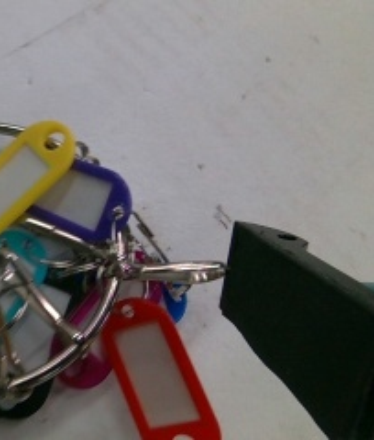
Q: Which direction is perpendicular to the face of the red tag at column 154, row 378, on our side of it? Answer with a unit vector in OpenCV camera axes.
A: x=-0.02, y=-0.01, z=-1.00
